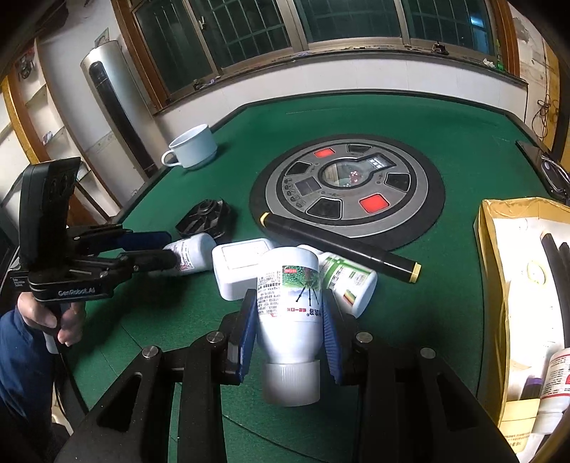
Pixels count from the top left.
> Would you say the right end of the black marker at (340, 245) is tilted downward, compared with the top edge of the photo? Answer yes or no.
yes
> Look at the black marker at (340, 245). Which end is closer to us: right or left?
right
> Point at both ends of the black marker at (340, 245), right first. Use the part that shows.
(418, 274) and (260, 217)
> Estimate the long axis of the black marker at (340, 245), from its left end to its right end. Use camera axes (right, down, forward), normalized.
x=0.78, y=0.29, z=-0.55
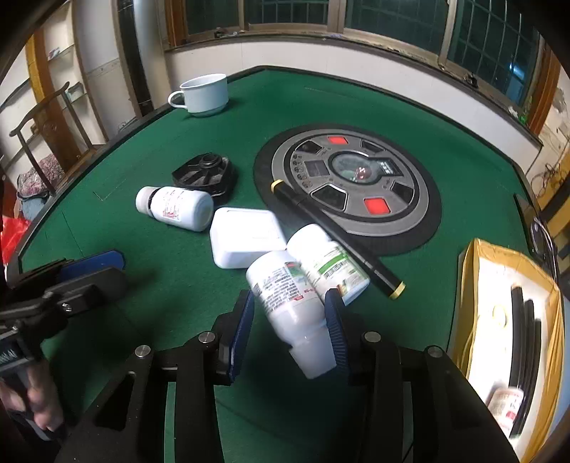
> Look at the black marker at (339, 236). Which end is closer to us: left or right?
right
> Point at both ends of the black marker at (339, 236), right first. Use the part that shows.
(400, 294) and (274, 181)
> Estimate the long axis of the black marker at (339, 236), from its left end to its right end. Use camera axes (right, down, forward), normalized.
x=0.65, y=0.63, z=-0.41
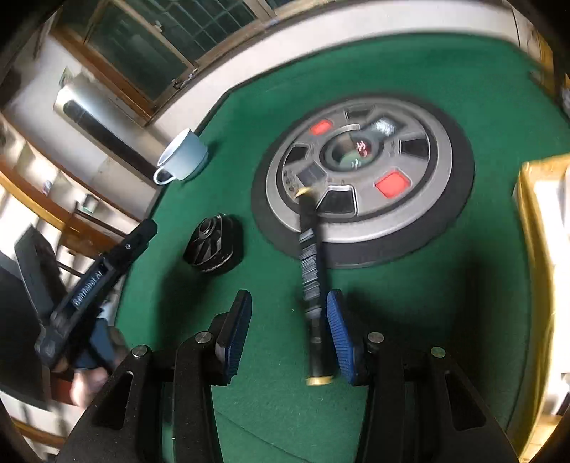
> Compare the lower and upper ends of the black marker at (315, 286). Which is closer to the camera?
lower
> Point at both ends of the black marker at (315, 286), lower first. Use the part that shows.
(321, 385) and (304, 187)
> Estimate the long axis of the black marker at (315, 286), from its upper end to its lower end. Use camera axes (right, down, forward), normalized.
x=0.03, y=0.82, z=-0.57
